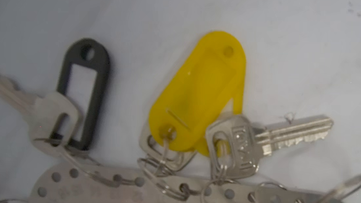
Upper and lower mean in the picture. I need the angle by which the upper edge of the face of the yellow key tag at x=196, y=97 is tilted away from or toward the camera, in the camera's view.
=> 20° away
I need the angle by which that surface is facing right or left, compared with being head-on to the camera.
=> 14° left
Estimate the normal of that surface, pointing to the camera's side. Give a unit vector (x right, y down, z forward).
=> [-0.30, -0.32, -0.90]
